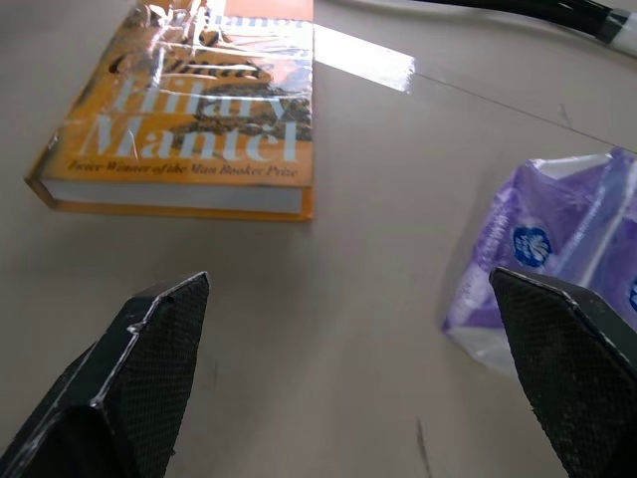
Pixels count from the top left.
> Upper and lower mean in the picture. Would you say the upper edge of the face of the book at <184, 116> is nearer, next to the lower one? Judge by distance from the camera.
no
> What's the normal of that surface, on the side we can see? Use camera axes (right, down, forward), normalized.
x=0.06, y=-0.55, z=-0.83
